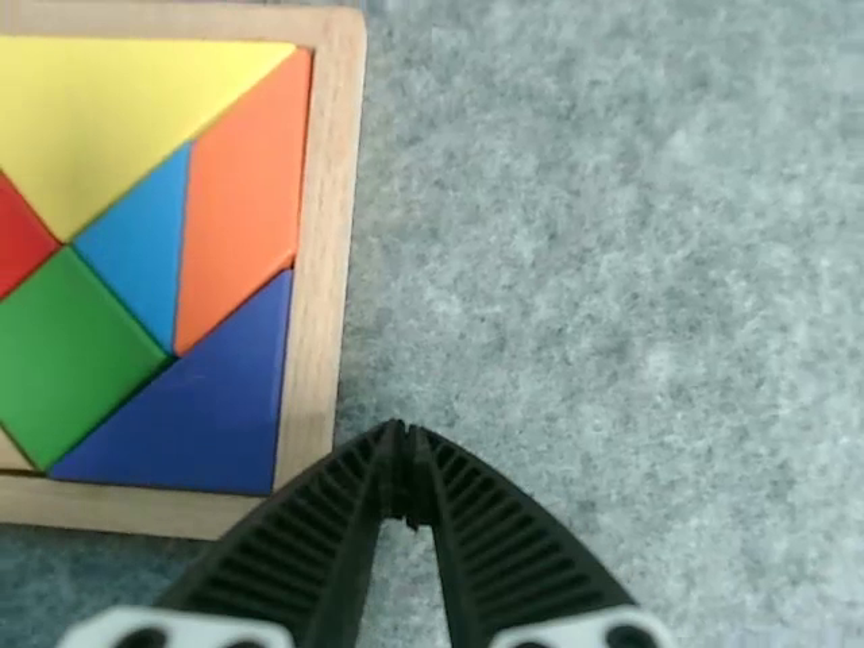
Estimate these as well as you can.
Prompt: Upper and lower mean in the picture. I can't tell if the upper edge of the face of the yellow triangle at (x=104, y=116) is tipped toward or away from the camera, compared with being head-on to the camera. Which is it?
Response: Away from the camera.

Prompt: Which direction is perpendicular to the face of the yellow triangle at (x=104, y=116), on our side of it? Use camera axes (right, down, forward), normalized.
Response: [-0.05, -0.16, -0.99]

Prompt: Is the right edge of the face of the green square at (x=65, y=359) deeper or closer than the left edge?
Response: Closer.

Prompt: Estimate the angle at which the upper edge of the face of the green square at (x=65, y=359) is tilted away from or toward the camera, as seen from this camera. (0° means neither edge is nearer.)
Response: Away from the camera by 5°.

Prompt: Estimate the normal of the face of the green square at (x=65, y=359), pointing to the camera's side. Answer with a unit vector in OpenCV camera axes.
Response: [-0.07, -0.13, -0.99]

